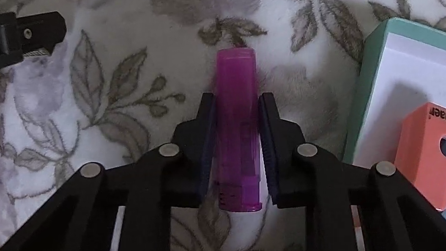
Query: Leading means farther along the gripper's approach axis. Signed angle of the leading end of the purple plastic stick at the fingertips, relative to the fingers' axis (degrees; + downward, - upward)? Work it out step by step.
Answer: Ends: upper column 235, row 48; lower column 241, row 212
Axis, lower to upper (right, down, forward): x=-0.03, y=-1.00, z=-0.04
Fingers: x=0.04, y=-0.58, z=0.82
Result: -57
